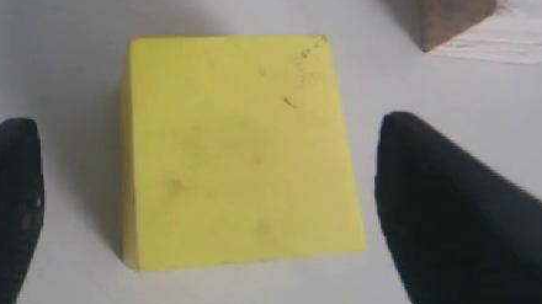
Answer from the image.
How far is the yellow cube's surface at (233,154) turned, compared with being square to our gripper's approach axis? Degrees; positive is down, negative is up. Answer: -43
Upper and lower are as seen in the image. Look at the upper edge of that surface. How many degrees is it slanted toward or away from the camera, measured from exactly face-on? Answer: 7 degrees away.
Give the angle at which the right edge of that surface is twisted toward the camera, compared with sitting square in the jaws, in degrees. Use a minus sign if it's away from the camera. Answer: -8
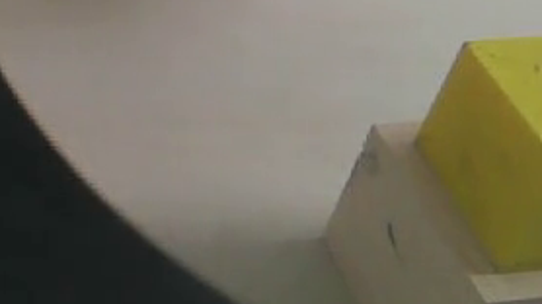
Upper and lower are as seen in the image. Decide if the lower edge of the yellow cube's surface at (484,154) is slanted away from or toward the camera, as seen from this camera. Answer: Away.
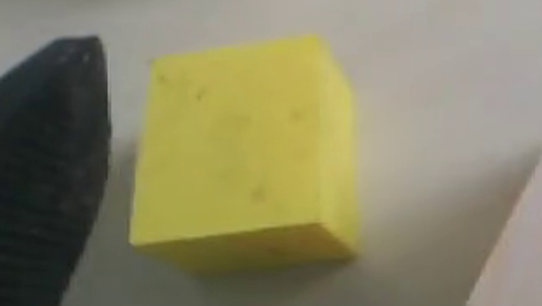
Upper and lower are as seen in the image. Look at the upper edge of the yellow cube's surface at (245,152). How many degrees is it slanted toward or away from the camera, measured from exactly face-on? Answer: 17 degrees away.
